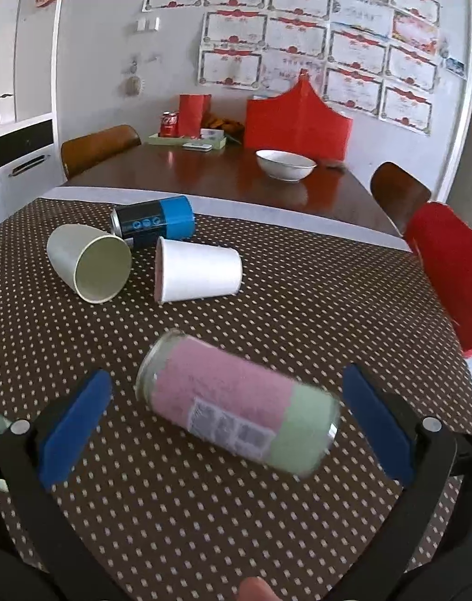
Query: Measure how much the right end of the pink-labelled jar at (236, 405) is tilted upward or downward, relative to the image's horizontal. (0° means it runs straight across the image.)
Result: 25° down
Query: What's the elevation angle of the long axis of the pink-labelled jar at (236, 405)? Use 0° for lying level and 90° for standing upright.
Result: 0°
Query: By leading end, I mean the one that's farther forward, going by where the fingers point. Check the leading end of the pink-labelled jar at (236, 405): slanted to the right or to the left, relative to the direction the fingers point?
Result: Left
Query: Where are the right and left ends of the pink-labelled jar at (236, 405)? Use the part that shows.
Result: (331, 444) and (145, 356)
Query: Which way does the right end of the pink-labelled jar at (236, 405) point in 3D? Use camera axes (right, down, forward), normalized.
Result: (0.90, 0.37, -0.25)
